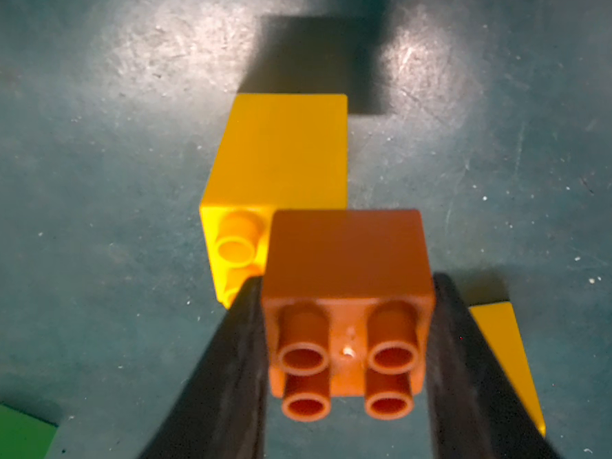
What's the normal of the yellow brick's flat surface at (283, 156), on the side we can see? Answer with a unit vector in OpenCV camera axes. x=0.00, y=-0.60, z=-0.80
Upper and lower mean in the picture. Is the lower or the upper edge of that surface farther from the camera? upper
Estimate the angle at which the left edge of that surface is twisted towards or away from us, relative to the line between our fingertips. towards by 2°
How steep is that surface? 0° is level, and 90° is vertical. 88°
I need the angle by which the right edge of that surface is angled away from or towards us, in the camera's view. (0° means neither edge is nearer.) towards by 2°
